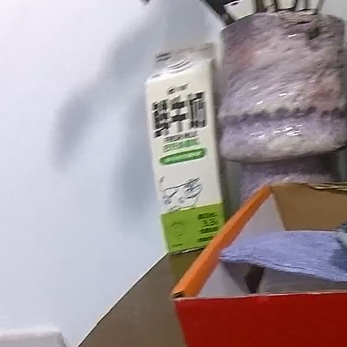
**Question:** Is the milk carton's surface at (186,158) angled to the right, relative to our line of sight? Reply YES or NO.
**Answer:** NO

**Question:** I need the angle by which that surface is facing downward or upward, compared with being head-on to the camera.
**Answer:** 6 degrees down

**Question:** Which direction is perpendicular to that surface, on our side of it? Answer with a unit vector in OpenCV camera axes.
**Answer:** [-0.25, 0.14, -0.96]

